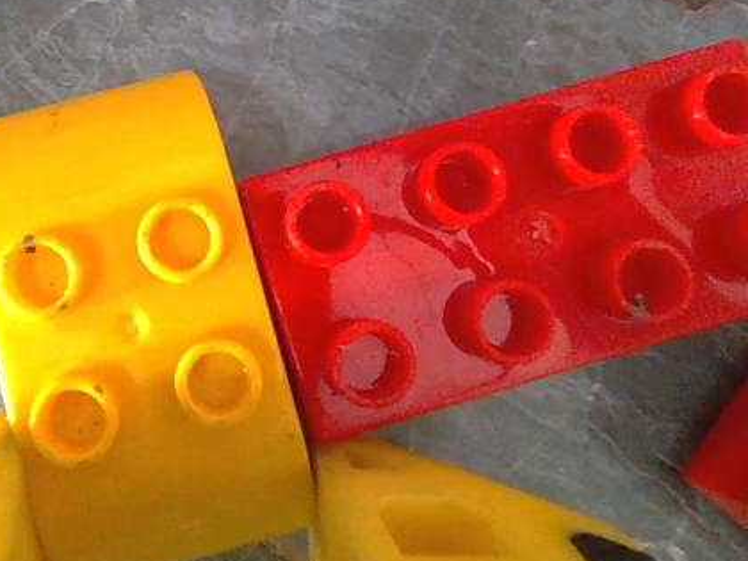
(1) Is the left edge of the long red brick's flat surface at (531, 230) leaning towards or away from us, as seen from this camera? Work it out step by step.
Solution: Normal (right, down, forward): [0.18, -0.02, -0.98]
Result: towards
